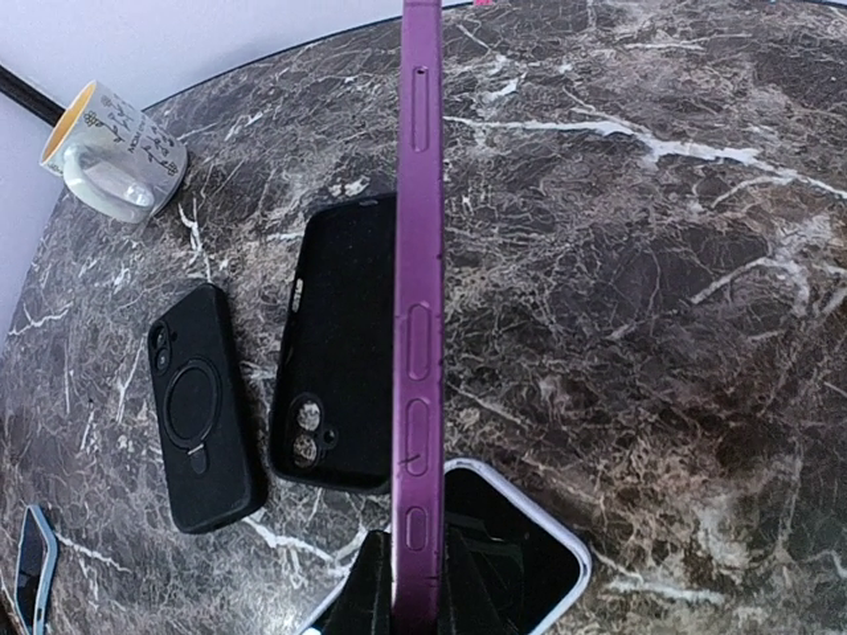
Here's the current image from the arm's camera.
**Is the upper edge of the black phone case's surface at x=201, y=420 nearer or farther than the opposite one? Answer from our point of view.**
farther

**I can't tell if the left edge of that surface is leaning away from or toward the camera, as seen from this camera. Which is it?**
away from the camera

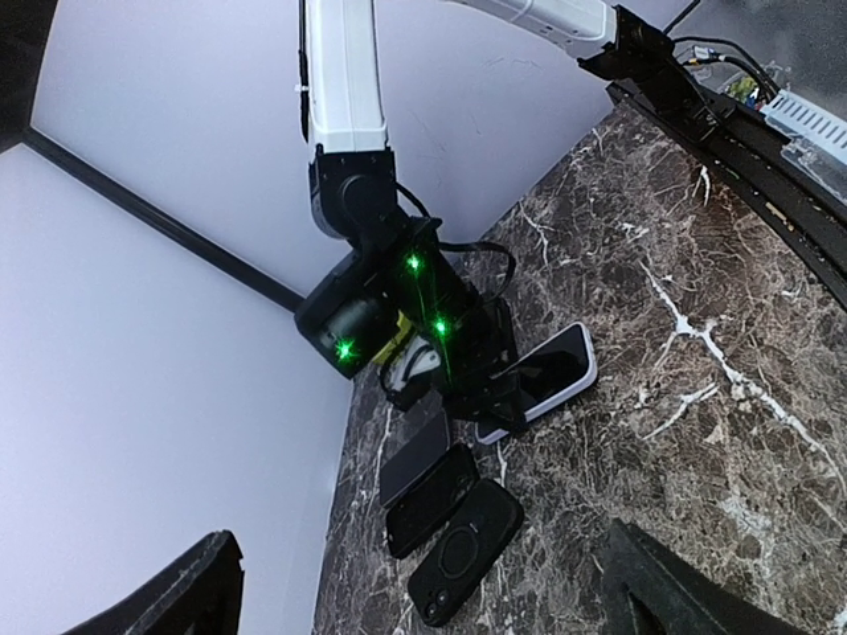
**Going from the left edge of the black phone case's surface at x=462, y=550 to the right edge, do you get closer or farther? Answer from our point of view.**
closer

